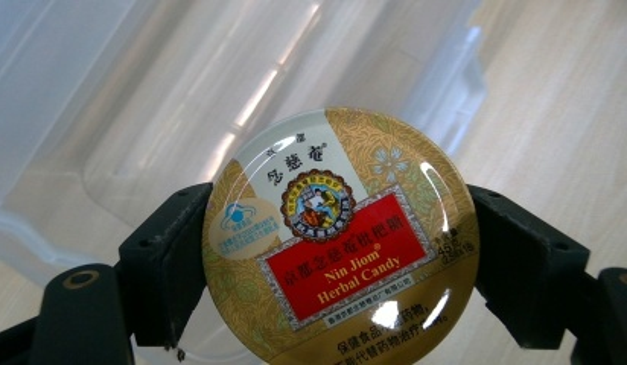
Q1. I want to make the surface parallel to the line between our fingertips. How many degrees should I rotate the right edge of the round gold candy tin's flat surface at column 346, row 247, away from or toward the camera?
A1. turn it 2 deg away from the camera

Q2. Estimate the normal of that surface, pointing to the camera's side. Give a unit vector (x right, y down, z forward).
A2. (0.00, -0.01, -1.00)

